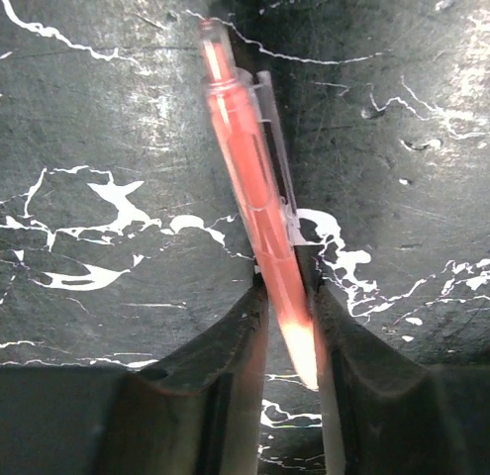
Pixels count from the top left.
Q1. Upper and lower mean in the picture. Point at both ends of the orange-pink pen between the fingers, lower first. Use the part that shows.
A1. <313, 389> and <208, 19>

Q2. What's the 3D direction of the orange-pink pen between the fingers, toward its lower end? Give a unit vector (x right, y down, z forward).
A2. x=0.25, y=0.76, z=0.60

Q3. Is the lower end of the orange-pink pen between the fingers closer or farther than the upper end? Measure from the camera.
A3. farther

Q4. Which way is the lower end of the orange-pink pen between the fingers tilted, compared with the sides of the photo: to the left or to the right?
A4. right

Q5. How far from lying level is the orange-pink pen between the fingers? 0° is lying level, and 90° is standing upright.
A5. 4 degrees

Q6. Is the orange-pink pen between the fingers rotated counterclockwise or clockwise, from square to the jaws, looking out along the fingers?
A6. CCW

